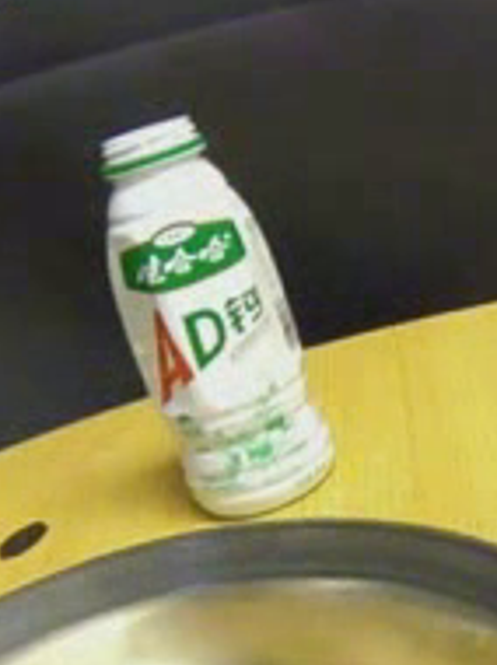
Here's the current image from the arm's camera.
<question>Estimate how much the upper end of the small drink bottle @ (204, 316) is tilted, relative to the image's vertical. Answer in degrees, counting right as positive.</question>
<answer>-18</answer>
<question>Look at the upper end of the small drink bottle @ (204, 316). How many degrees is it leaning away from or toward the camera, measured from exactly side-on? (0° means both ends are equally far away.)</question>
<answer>8° toward.</answer>
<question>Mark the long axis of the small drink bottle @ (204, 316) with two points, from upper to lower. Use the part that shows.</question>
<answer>(146, 127) and (273, 508)</answer>
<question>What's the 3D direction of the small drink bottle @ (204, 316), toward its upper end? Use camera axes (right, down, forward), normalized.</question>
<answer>x=-0.30, y=-0.94, z=-0.16</answer>
